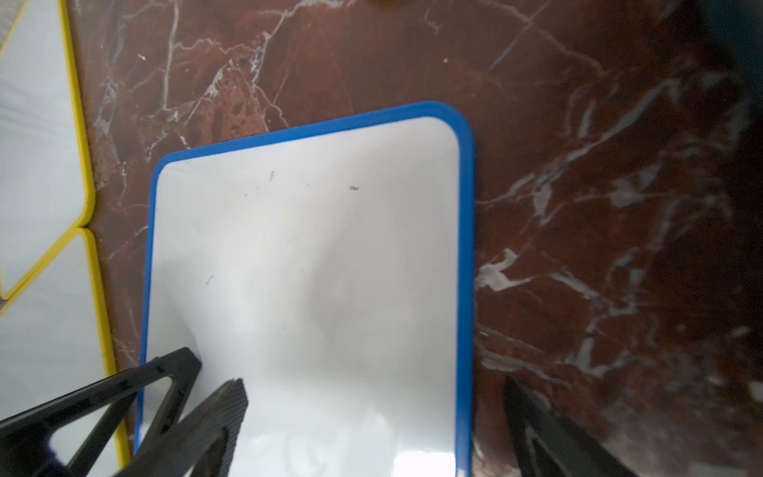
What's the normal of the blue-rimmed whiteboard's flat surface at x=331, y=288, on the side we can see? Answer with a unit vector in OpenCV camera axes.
[-0.35, -0.05, -0.93]
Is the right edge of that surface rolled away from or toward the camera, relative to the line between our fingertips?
Toward
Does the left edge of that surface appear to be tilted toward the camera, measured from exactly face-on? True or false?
False
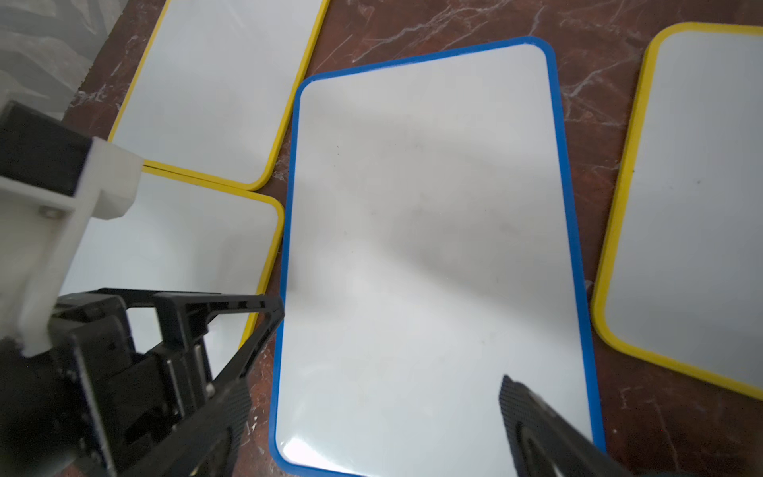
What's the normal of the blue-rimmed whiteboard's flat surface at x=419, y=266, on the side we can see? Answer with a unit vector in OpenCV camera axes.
[-0.19, -0.21, -0.96]
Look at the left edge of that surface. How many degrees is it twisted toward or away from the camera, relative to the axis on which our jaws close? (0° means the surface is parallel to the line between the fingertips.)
Away by 13 deg
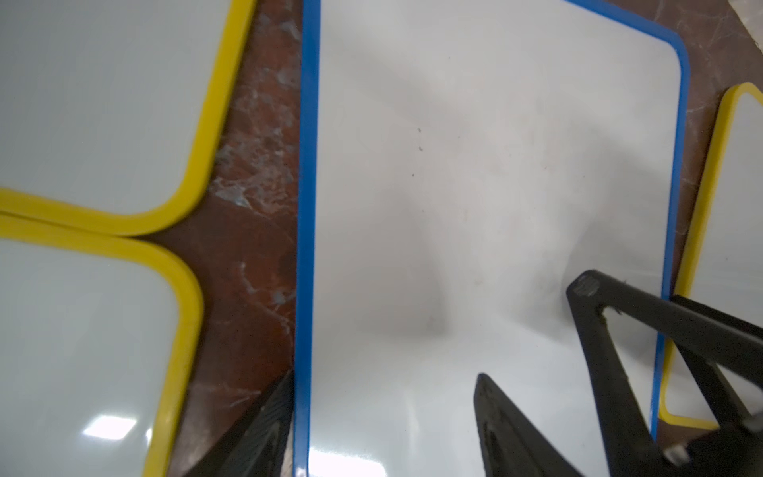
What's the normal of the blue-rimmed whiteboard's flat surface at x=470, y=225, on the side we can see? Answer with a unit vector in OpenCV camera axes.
[0.32, 0.06, -0.95]
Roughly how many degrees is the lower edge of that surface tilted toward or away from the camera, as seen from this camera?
Away by 1 deg
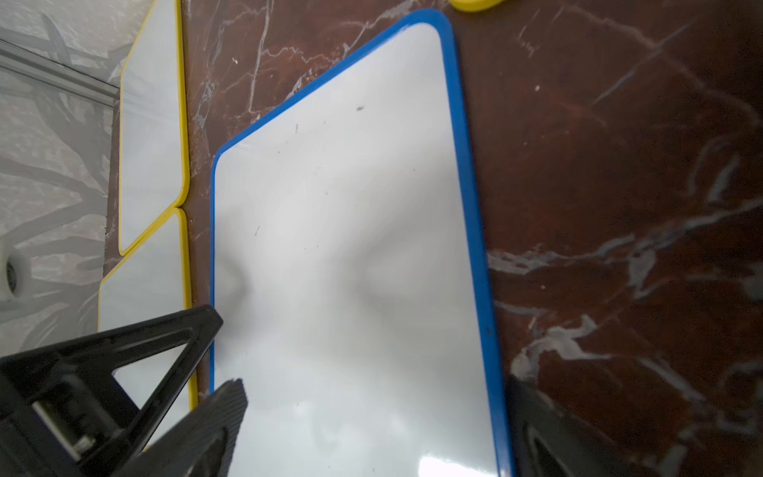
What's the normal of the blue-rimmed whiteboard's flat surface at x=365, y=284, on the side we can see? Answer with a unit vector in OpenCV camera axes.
[-0.54, -0.08, -0.84]
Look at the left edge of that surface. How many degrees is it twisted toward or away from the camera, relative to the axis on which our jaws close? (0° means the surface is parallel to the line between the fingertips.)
Away by 34 deg
